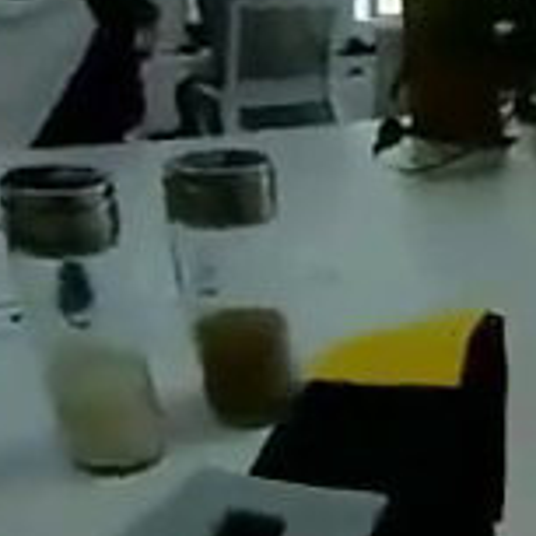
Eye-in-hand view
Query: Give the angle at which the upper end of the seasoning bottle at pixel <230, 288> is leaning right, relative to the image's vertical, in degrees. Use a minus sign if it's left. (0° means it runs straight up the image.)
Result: -9
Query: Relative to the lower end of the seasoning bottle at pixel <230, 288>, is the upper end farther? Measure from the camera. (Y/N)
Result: N
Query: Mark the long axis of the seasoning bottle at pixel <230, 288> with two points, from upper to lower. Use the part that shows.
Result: <213, 148> and <258, 426>
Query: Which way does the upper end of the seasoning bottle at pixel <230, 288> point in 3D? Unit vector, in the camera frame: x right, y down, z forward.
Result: (-0.09, -0.94, -0.32)
